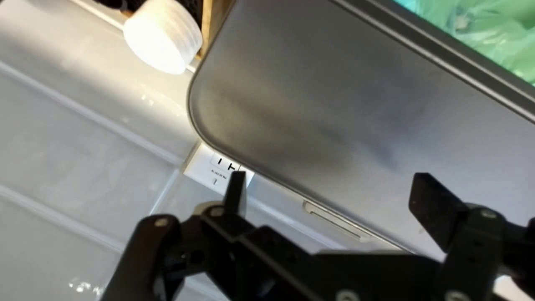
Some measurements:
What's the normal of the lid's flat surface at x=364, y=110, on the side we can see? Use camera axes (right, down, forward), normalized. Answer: (0.01, 0.10, -0.99)
